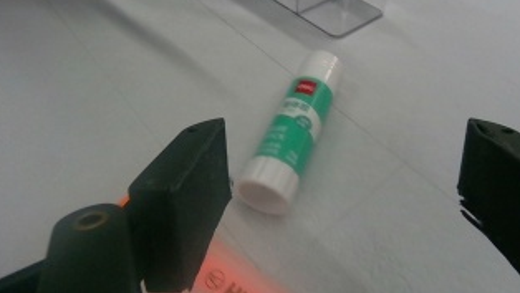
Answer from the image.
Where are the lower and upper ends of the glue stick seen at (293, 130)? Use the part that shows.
(258, 210) and (327, 52)
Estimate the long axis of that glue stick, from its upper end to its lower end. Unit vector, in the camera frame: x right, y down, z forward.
(-0.37, 0.75, -0.55)
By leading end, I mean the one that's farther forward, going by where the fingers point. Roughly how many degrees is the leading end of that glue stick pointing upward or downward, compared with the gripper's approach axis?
30 deg up
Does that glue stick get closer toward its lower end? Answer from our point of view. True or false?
True
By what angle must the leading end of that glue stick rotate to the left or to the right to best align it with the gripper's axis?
Turn it 19 deg left
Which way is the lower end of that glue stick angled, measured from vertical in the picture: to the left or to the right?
Left
